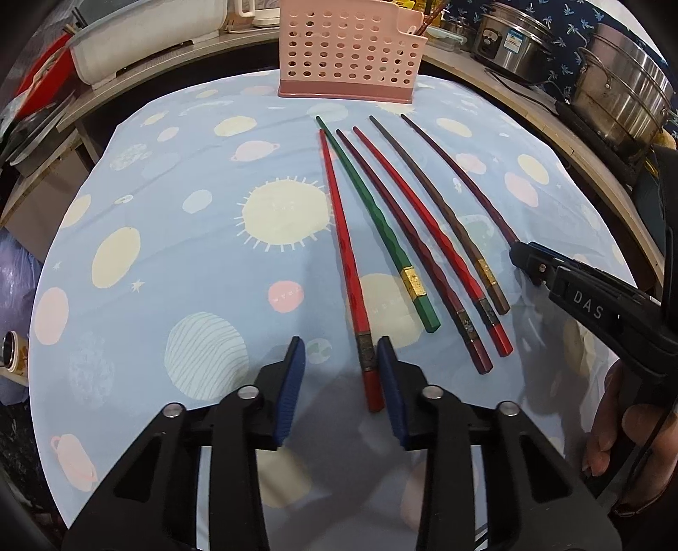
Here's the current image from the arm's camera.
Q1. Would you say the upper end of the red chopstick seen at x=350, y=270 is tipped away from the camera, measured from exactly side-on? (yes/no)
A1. Yes.

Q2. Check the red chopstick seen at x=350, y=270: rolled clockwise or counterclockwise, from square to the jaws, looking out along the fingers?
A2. Counterclockwise.

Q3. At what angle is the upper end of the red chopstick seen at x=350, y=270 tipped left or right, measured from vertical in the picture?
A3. Left by 11°.

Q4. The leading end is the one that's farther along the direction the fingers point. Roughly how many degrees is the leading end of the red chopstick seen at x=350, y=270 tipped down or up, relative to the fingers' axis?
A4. Up by 45°.

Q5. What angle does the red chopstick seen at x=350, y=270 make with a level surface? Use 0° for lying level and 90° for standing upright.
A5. 0°.

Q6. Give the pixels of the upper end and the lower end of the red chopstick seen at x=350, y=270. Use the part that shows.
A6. x=321, y=129 and x=377, y=412

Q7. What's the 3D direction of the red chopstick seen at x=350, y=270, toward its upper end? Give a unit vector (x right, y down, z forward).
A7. (-0.15, -0.86, 0.48)

